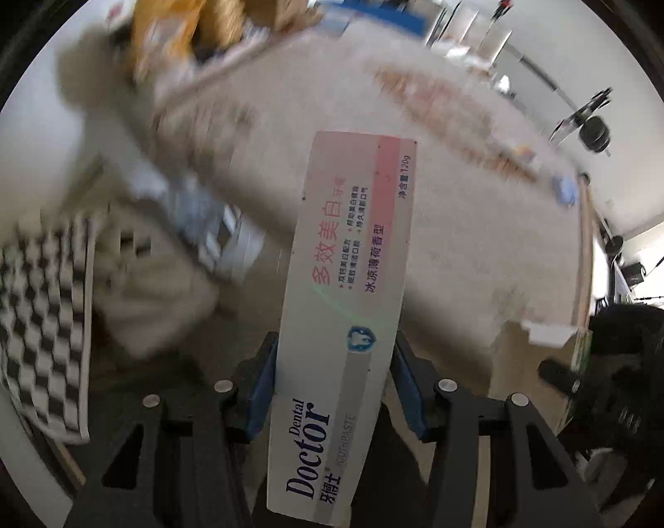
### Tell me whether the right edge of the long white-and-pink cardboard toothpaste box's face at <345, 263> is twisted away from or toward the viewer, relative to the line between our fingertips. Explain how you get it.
Normal (right, down, forward): [-0.16, -0.06, -0.99]
Line between the fingertips: [1.00, 0.01, 0.00]
Result: toward

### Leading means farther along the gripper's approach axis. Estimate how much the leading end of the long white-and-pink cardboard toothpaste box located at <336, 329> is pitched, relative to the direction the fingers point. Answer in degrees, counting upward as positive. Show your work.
Ends: upper <362, 131>; lower <306, 521>
Axis, lower to upper (right, down, forward): [0.14, -0.99, 0.07]
Fingers: [0.00, -0.24, 0.97]
Result: 72

